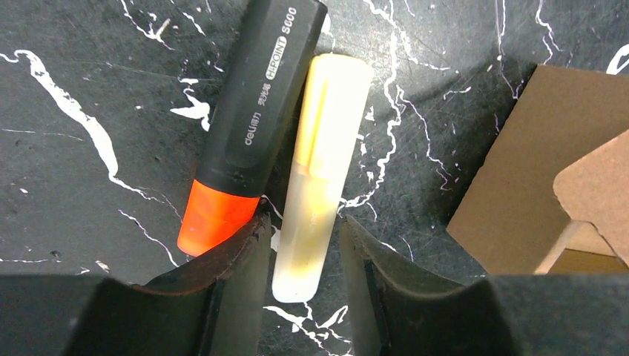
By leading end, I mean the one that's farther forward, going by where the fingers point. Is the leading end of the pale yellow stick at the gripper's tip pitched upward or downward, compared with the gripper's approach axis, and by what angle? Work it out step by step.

Ends: upper (x=343, y=54); lower (x=288, y=303)
Axis, lower to upper (right, down, forward): x=0.20, y=-0.91, z=-0.36
Fingers: x=-0.01, y=-0.76, z=0.65
Result: 62° up

